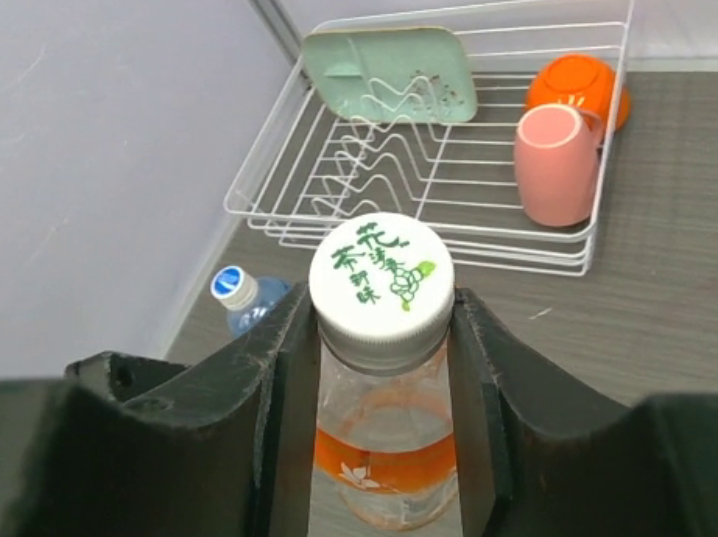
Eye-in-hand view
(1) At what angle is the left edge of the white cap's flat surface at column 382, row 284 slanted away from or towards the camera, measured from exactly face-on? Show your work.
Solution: Normal (right, down, forward): (-0.09, -0.45, -0.89)
Result: Away by 4 degrees
